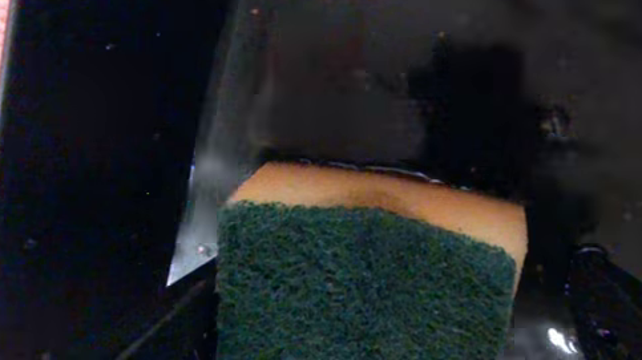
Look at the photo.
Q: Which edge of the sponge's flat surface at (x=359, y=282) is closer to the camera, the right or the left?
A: Right.
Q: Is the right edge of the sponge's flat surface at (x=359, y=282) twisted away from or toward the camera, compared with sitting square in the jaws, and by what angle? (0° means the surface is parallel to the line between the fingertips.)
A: Toward by 5 deg.
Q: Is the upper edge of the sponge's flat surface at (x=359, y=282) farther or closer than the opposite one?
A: Closer.
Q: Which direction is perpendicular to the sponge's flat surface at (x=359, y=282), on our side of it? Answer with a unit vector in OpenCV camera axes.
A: (-0.28, 0.22, -0.93)
